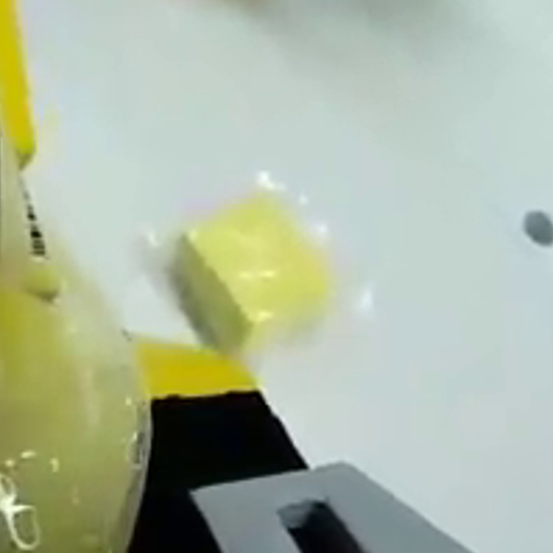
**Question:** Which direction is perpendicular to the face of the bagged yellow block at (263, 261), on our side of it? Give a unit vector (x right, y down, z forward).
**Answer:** [0.26, -0.55, -0.79]

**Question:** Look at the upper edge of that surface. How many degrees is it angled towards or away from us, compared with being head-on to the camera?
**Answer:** away from us by 36 degrees

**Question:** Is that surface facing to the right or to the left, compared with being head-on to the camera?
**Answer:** to the right

